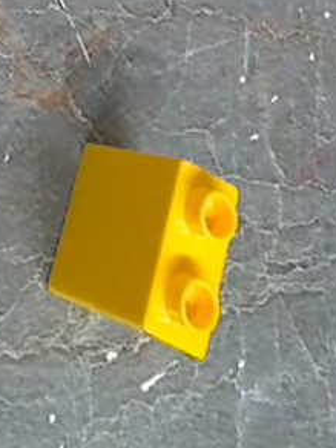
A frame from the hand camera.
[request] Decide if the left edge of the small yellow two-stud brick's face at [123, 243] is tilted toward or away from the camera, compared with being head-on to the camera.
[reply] Away from the camera
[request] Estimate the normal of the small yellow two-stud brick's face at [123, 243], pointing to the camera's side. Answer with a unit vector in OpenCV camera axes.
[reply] x=-0.77, y=-0.29, z=-0.57
